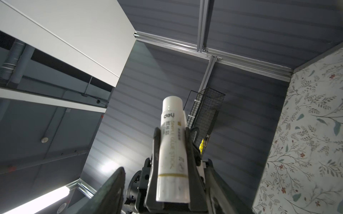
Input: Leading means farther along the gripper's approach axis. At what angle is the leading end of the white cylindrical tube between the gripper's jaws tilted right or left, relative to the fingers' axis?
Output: 4° right
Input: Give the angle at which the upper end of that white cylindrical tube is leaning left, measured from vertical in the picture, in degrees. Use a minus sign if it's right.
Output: -1
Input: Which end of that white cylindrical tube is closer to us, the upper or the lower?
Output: lower
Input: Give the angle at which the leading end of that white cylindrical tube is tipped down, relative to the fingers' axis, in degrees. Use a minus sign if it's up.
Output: -26
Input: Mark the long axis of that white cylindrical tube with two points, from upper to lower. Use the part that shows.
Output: (173, 96) and (172, 202)
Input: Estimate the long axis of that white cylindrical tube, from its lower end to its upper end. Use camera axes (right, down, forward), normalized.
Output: (0.02, -0.81, 0.59)
